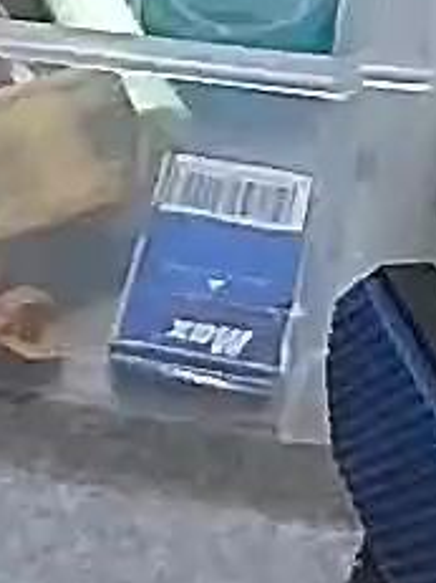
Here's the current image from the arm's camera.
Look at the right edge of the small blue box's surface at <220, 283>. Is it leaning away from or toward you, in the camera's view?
toward me
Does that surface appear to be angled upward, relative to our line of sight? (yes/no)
no
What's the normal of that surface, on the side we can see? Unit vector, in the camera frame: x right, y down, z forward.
x=-0.17, y=0.74, z=-0.65
